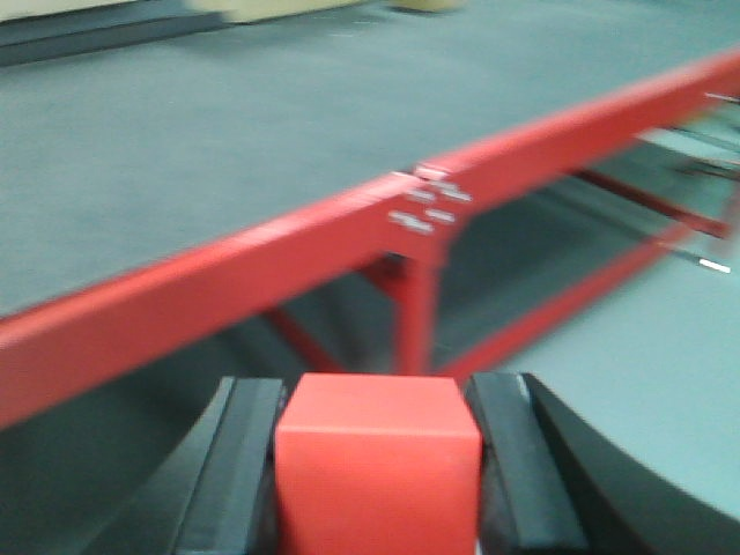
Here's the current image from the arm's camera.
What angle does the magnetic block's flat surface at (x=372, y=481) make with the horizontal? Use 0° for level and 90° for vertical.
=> 62°
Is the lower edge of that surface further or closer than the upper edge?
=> further
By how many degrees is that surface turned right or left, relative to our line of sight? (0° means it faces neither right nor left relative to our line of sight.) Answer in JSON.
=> {"direction": "none", "degrees": 0}
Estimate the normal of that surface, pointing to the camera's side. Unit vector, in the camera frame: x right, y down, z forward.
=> [0.00, 0.17, -0.99]
